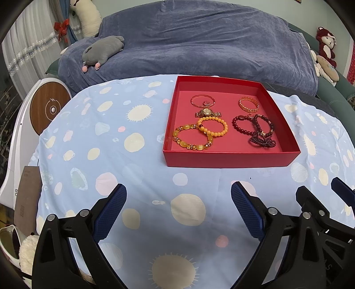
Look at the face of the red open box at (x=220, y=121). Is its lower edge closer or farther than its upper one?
Closer.

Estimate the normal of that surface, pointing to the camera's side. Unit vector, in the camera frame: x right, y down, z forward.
(-0.07, -0.59, -0.80)

